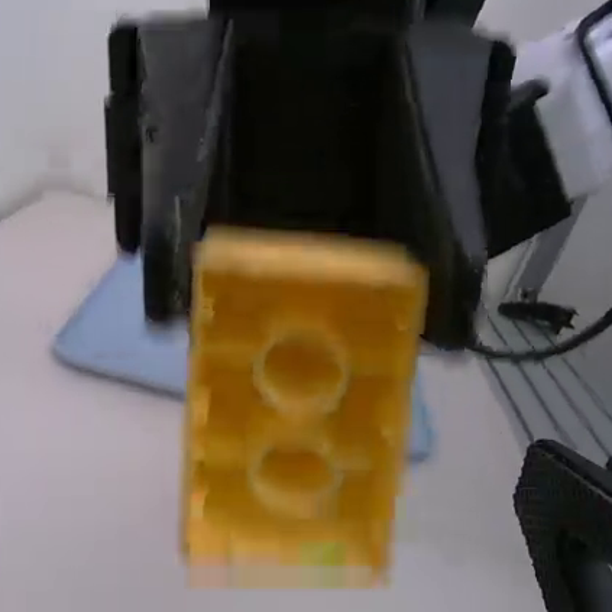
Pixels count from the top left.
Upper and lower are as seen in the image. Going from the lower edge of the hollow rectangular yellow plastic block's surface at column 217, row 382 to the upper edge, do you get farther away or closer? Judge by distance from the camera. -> closer
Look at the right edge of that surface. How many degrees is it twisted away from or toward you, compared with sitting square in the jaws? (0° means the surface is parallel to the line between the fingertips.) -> 0 deg
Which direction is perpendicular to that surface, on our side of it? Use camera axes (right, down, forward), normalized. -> x=0.09, y=0.31, z=-0.95
